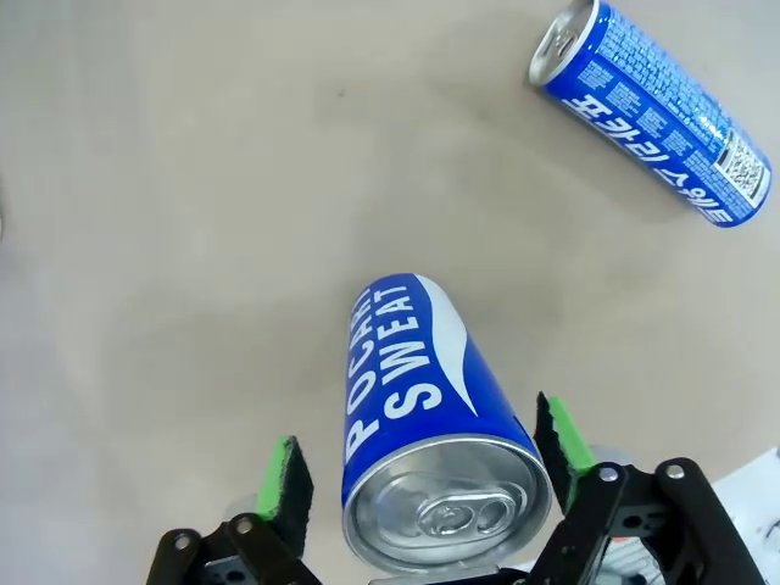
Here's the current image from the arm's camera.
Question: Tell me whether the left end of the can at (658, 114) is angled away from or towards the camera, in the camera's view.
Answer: towards

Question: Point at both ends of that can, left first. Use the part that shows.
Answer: (548, 29) and (755, 213)

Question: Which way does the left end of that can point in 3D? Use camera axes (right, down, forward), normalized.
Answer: (-0.89, -0.42, -0.19)

